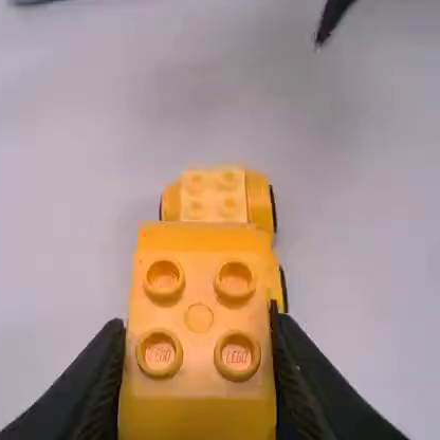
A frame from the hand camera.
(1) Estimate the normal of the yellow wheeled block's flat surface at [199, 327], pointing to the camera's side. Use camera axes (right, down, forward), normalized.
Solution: [0.00, -0.48, -0.88]
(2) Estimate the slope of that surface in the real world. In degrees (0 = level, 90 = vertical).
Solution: 8 deg
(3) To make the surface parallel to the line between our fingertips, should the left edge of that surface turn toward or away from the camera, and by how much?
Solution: turn it toward the camera by 2 deg
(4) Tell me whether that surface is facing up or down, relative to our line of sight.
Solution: up
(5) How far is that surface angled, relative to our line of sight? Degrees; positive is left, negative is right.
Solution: 3
